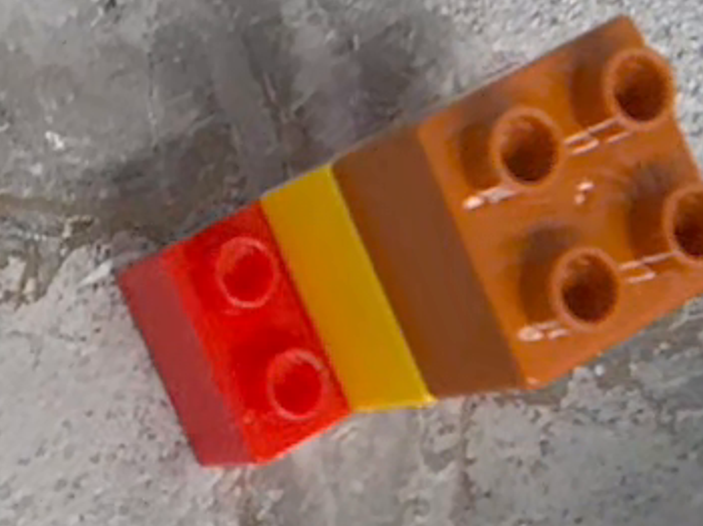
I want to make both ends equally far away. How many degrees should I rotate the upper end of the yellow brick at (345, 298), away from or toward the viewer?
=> turn it 2° away from the viewer
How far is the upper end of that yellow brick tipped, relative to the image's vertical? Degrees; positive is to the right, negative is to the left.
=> -24
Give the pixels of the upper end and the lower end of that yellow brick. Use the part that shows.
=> (292, 180) and (398, 417)
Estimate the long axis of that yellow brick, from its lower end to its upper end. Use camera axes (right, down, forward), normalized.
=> (-0.43, -0.90, -0.02)
